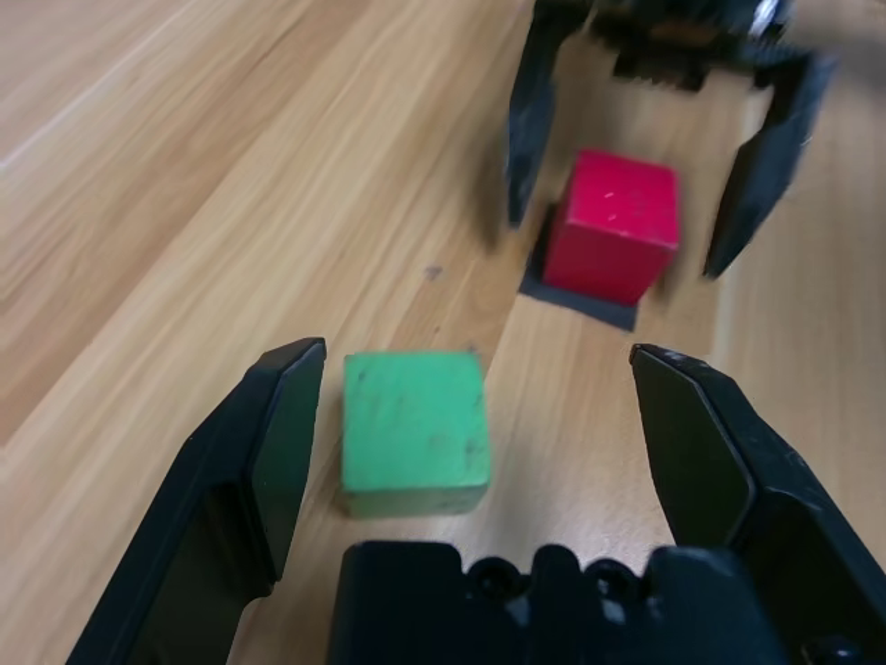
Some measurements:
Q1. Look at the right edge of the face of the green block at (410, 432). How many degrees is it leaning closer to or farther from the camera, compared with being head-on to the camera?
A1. 1 degree farther

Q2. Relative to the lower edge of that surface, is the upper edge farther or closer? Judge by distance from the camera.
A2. farther

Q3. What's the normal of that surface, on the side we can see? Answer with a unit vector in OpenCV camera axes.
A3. x=0.06, y=-0.51, z=-0.86

